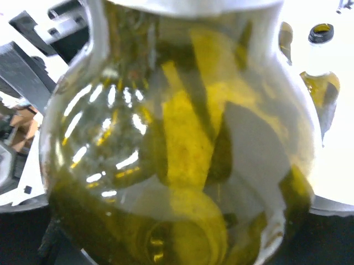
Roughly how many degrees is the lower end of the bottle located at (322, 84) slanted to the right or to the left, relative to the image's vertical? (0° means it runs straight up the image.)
To the right by 7°
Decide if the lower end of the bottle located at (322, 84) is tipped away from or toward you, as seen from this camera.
Away from me
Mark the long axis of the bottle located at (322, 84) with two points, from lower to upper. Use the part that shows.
(329, 139) and (315, 25)
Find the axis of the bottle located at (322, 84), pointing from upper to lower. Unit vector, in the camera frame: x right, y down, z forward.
(0.51, 0.60, 0.61)
